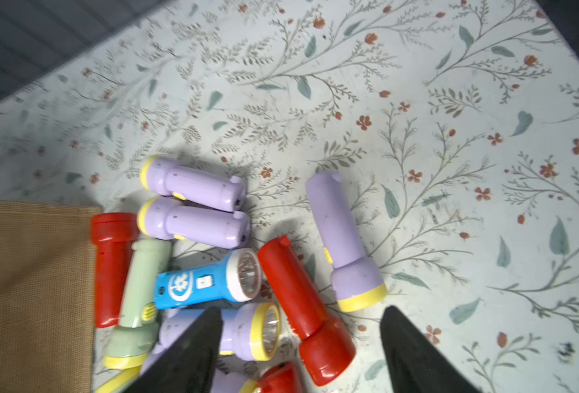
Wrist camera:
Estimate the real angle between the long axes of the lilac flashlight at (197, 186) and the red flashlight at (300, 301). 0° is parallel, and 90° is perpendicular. 41 degrees
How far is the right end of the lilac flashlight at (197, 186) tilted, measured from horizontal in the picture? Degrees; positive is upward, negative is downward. -16
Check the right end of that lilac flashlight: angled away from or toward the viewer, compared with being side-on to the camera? toward
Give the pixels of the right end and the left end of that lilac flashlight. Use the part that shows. (244, 199) and (141, 170)
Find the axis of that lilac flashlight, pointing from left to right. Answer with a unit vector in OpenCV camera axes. x=0.94, y=0.24, z=-0.26
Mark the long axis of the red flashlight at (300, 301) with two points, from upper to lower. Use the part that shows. (269, 241) and (339, 374)
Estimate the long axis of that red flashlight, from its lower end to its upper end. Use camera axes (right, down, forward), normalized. x=-0.51, y=-0.79, z=0.36
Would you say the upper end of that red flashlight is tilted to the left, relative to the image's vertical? yes
